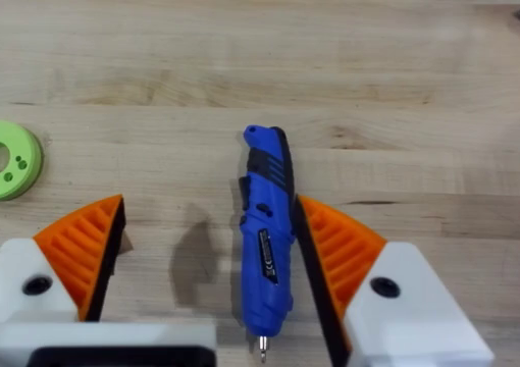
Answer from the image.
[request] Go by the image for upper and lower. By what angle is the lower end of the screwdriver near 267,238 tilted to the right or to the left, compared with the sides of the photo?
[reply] left by 1°
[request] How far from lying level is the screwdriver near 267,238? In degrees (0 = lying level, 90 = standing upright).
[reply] 3°
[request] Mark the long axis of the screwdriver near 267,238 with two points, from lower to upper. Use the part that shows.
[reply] 264,362 and 269,125
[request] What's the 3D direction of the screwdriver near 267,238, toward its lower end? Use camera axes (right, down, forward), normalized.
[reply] (-0.03, 0.97, -0.25)
